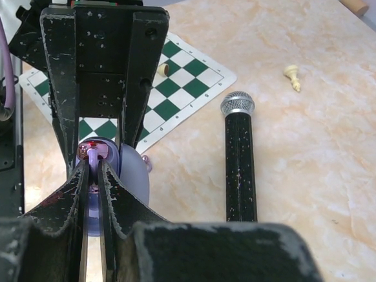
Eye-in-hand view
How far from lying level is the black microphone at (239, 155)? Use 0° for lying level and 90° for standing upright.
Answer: 3 degrees
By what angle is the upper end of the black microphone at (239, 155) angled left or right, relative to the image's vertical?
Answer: left by 3 degrees
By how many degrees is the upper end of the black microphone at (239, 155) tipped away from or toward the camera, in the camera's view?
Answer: away from the camera by 25 degrees
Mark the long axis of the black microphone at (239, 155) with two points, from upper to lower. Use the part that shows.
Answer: (235, 91) and (242, 222)
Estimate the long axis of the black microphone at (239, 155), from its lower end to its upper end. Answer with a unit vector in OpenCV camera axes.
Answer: [0.04, -0.89, 0.45]
